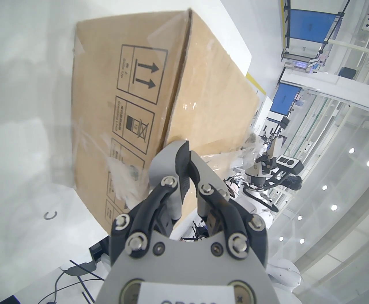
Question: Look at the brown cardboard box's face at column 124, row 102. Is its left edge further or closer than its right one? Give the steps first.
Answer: Normal (right, down, forward): (-0.54, 0.17, -0.83)
Result: further

